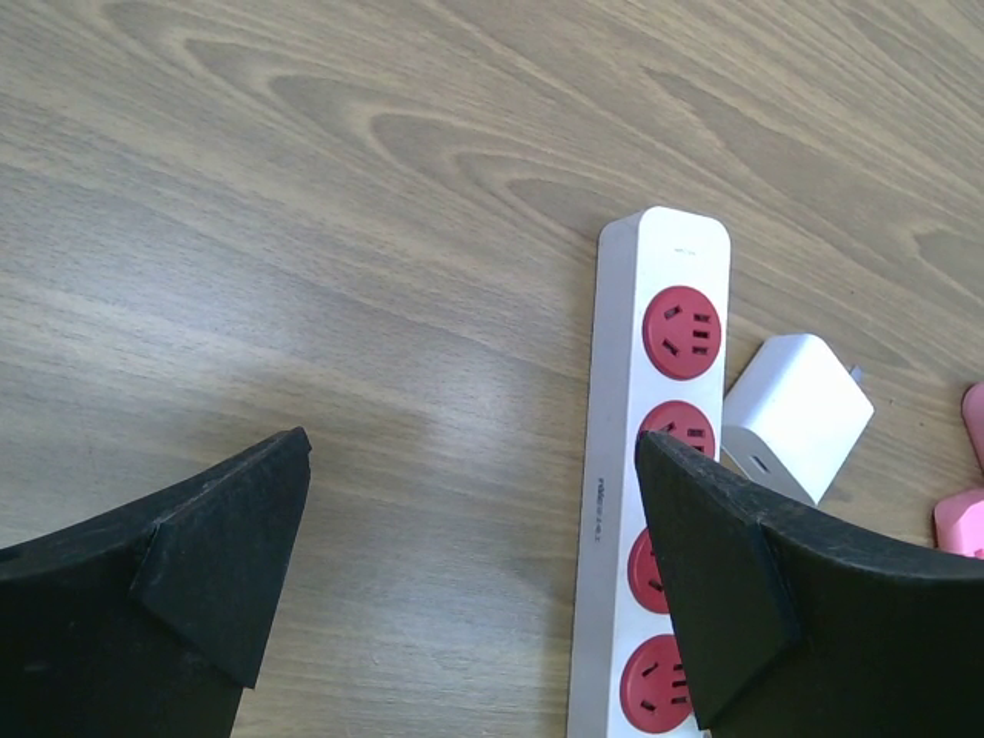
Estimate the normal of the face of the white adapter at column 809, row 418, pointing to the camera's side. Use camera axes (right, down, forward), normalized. x=0.36, y=-0.04, z=-0.93
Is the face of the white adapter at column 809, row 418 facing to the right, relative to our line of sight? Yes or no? Yes
